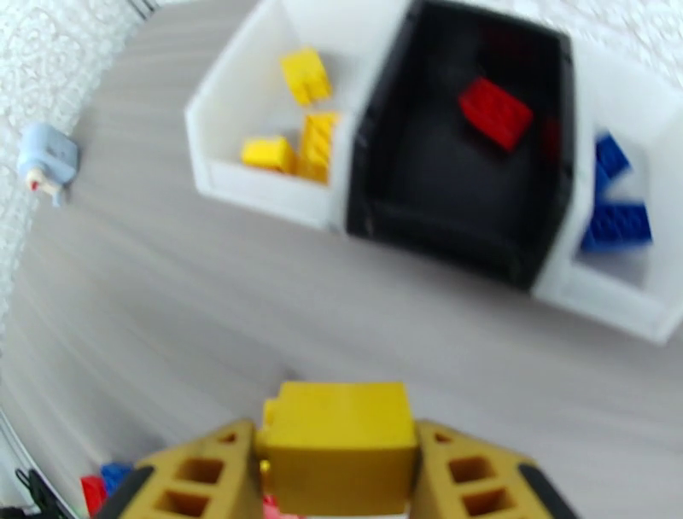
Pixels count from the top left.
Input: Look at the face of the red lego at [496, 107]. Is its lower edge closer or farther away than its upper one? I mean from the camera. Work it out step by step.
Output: Normal (right, down, forward): (-0.29, -0.07, -0.95)
Result: Closer
